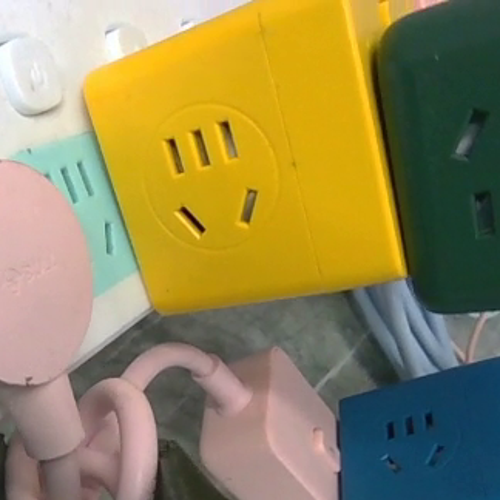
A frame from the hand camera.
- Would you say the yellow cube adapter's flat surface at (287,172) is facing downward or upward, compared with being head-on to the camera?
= down
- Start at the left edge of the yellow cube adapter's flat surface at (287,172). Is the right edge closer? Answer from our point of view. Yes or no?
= yes
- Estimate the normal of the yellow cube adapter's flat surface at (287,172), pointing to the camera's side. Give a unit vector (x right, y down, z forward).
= x=-0.39, y=0.26, z=-0.89
